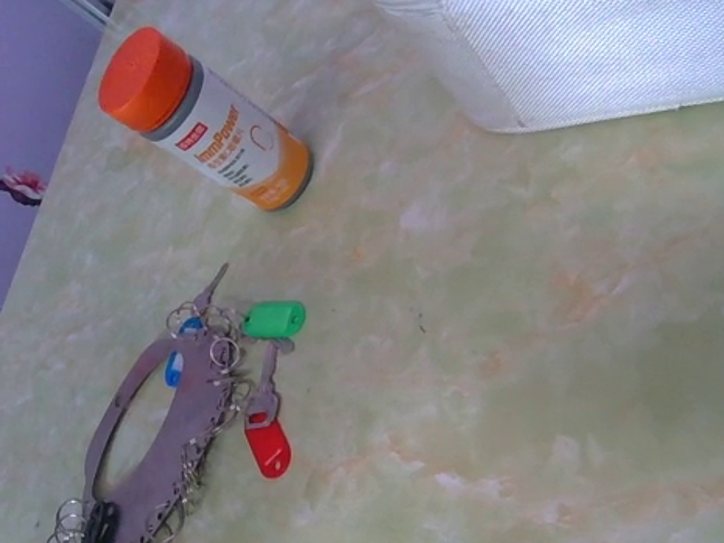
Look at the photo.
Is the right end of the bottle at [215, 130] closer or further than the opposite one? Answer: further
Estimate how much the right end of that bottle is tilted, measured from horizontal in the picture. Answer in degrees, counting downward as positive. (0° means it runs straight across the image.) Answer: 36
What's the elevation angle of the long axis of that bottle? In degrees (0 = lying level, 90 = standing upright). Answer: 88°
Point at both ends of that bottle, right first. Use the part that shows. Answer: [301, 192] and [112, 56]
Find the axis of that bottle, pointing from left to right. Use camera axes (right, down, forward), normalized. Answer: x=0.64, y=0.42, z=0.64
